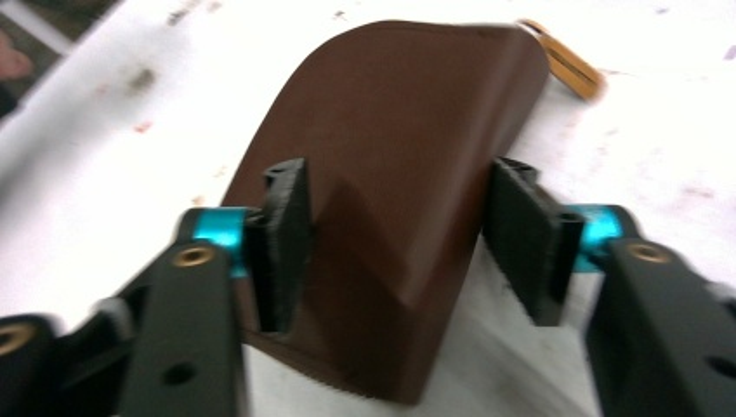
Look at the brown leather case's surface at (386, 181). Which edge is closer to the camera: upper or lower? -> the lower edge
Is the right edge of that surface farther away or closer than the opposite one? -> closer
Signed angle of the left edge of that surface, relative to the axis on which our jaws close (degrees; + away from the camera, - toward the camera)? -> 26
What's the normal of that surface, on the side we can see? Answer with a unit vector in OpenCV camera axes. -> (-0.44, -0.35, -0.83)
